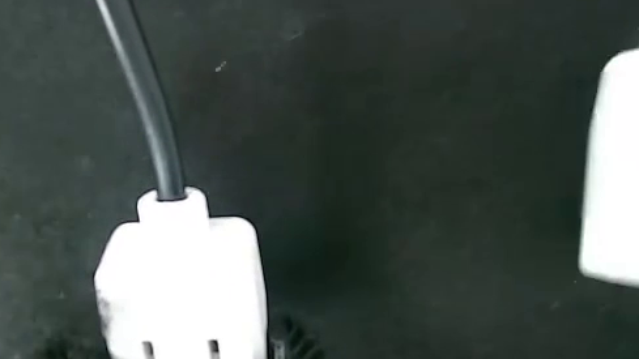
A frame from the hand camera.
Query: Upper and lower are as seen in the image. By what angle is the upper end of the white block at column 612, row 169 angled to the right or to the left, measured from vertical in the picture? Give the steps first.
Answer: Ends: upper column 618, row 50; lower column 606, row 284
Result: 3 deg right
